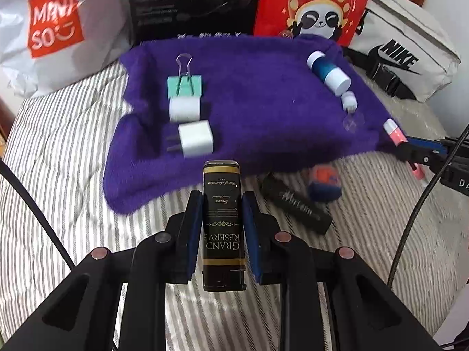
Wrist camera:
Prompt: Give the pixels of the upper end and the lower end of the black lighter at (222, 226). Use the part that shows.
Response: (222, 160) and (222, 291)

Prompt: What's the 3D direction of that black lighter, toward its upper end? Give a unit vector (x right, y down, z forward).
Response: (-0.02, -0.95, 0.33)

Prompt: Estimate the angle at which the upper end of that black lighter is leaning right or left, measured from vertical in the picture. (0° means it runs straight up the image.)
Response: 0 degrees

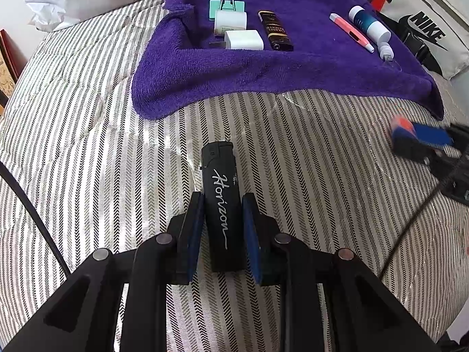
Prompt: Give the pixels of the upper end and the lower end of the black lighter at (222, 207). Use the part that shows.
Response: (216, 141) and (228, 272)

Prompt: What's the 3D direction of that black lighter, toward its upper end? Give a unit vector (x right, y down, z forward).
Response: (-0.11, -0.96, 0.27)

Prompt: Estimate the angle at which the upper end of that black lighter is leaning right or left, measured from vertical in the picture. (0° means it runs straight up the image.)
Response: 5 degrees left

